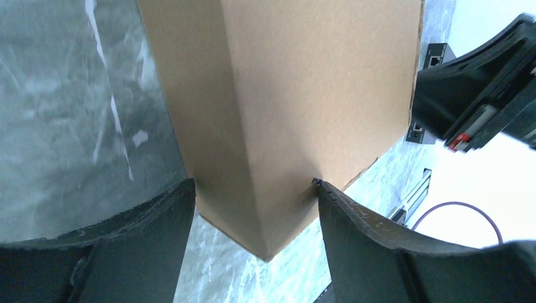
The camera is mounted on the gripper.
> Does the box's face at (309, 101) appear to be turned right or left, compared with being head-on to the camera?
Right.
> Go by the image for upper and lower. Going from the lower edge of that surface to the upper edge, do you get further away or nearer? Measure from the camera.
Nearer.
